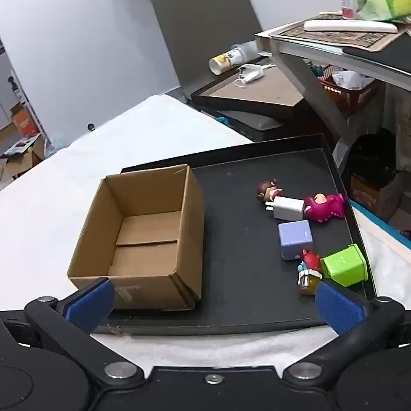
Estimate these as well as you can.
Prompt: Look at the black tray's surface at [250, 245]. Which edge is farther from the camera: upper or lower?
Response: The upper edge.

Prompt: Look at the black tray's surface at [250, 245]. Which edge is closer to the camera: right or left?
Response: The right edge.

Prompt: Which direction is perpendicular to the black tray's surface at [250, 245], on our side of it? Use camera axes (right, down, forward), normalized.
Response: [-0.24, -0.66, -0.71]

